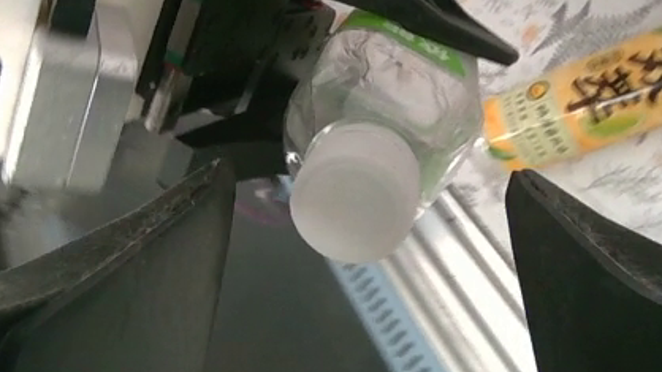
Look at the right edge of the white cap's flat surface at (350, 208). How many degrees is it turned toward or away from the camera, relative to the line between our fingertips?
5 degrees toward the camera
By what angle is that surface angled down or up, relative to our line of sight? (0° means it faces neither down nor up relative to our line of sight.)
24 degrees down
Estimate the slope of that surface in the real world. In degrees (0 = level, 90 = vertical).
42 degrees
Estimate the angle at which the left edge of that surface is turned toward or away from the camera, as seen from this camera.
8 degrees away from the camera
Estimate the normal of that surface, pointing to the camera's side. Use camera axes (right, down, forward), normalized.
(-0.15, 0.37, -0.92)
